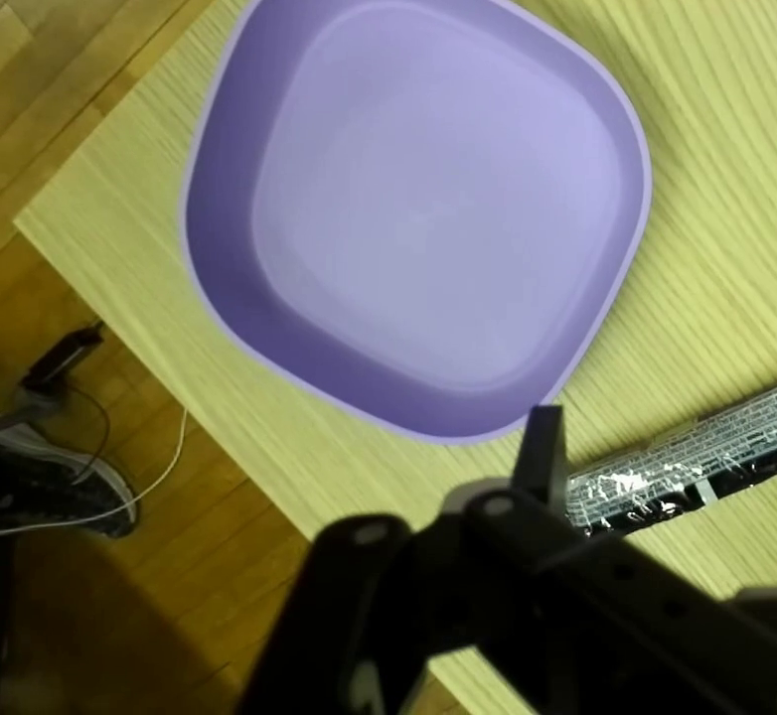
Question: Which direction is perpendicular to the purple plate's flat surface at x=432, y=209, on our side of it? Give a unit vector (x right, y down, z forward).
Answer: x=-0.39, y=0.26, z=-0.88

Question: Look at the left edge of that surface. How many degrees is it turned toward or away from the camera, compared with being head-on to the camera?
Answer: away from the camera by 20 degrees

